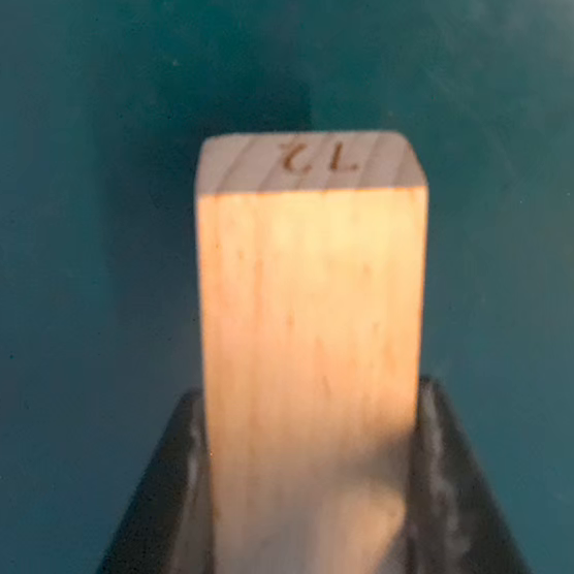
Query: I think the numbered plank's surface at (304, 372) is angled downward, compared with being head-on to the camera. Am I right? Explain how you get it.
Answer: Normal (right, down, forward): x=-0.01, y=0.54, z=-0.84
Result: yes
